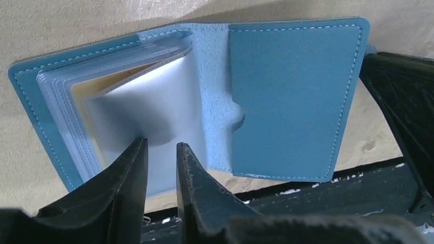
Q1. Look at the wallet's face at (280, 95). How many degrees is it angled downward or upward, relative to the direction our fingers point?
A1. 12° upward

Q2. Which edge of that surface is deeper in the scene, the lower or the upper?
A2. the lower edge

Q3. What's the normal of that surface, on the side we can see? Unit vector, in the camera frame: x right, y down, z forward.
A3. x=-0.04, y=0.65, z=-0.76

